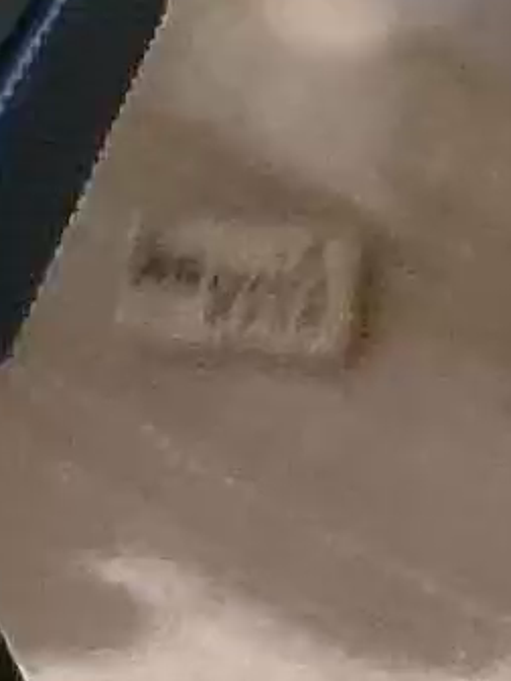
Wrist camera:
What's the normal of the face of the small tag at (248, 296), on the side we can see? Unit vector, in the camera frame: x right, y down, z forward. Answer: (-0.17, -0.25, -0.95)
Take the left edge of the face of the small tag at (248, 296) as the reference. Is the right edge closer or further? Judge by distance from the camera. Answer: closer
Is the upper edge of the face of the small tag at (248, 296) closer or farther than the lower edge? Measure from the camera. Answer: farther
